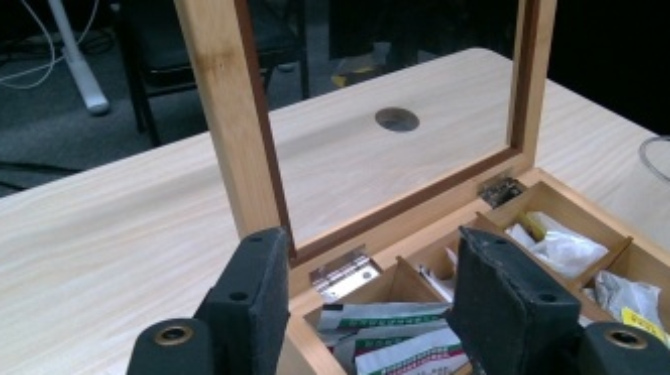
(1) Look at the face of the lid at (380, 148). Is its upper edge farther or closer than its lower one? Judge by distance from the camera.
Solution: closer
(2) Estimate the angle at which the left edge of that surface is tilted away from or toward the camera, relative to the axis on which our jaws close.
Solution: toward the camera by 36°
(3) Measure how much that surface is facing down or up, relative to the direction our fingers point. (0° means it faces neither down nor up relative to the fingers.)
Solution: down by 7°
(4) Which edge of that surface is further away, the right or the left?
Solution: the right edge
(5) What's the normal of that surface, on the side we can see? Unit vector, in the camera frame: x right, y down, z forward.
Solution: [0.58, 0.25, -0.78]
